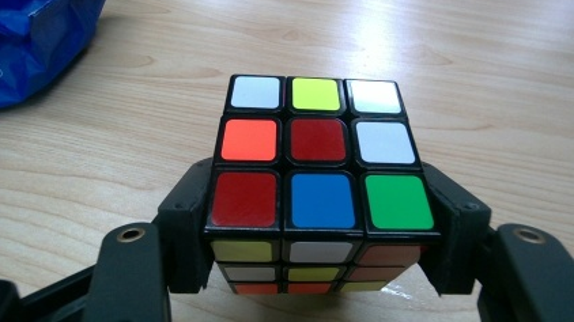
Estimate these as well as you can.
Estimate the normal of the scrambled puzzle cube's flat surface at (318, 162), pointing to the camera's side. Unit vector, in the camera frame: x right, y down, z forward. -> (0.02, -0.55, -0.83)
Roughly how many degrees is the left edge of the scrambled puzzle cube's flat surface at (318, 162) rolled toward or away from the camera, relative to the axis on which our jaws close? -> 0°.
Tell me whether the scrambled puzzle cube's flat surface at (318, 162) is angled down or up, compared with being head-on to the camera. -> Up.
